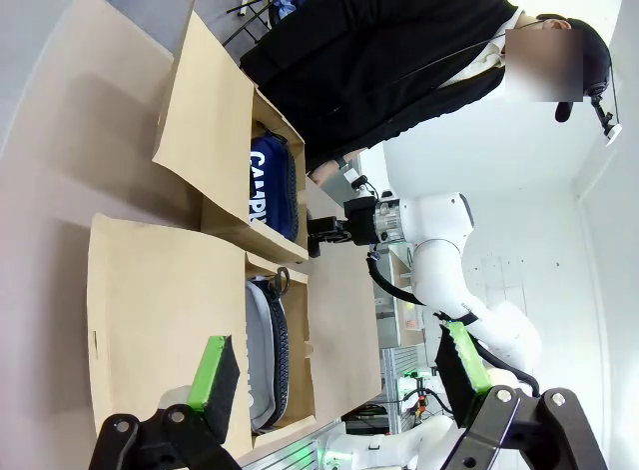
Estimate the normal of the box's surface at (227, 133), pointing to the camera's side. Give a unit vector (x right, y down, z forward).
x=0.95, y=-0.15, z=-0.26
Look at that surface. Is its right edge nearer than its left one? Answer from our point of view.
no
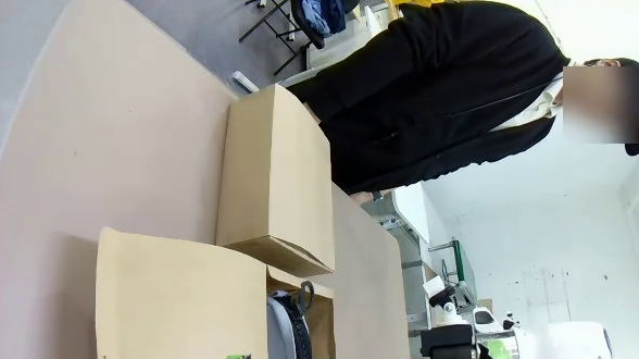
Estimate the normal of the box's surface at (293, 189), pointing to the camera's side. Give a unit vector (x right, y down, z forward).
x=0.88, y=-0.23, z=-0.41
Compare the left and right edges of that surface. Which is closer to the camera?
the left edge
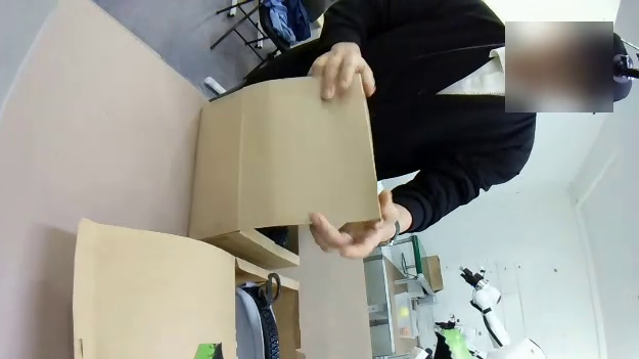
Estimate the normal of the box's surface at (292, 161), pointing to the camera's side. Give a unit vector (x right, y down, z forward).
x=-0.10, y=-0.39, z=-0.92
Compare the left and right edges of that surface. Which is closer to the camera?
the right edge
